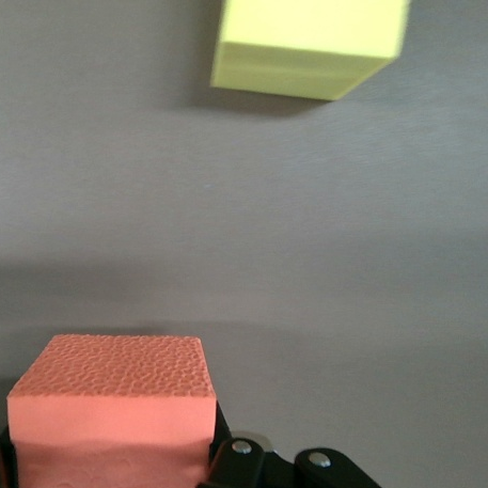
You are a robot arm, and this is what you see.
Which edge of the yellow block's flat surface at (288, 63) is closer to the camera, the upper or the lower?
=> Upper
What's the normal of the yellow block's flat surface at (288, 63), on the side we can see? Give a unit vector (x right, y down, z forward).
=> [-0.13, 0.99, 0.03]
